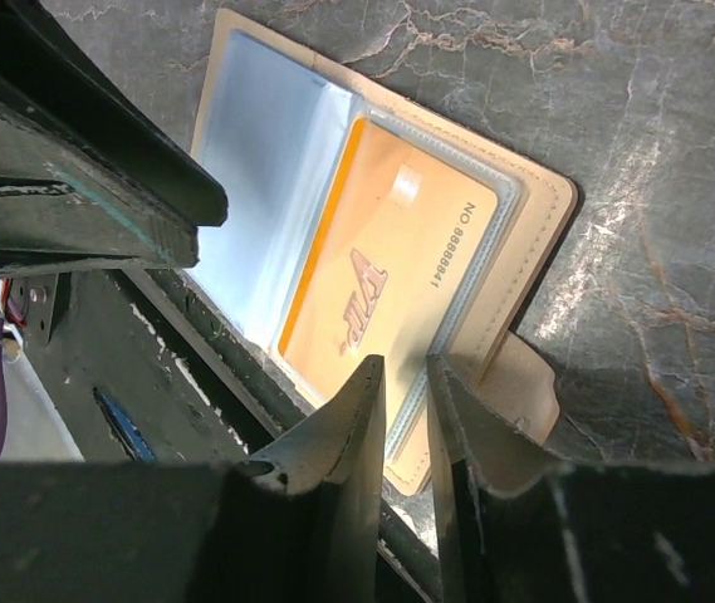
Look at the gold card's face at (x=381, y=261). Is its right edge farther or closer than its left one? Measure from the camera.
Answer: closer
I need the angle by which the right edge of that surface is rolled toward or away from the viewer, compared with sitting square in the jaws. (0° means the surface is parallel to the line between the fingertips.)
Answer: toward by 37°
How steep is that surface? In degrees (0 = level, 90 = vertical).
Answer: 1°
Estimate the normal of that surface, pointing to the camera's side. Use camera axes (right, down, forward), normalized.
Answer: [-0.69, 0.04, -0.73]
